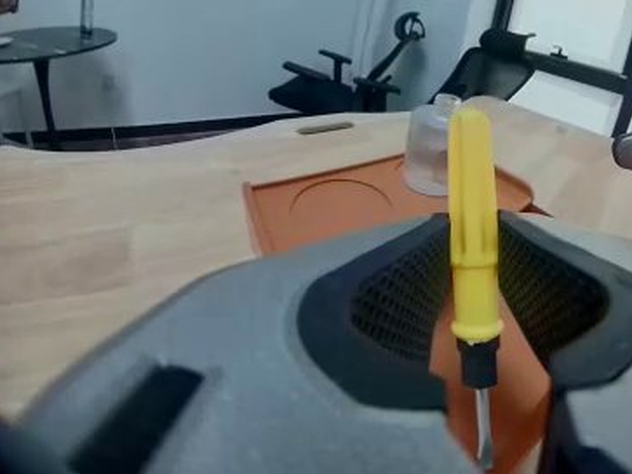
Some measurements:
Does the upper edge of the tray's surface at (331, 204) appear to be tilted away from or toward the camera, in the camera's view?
away

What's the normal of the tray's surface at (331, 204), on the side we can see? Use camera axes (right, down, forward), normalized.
[-0.03, -0.69, -0.72]

